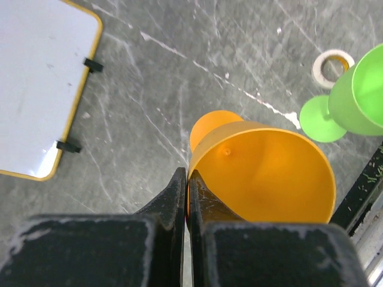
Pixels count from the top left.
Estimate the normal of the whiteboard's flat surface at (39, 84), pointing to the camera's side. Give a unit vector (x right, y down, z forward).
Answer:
(0.40, 0.08, -0.91)
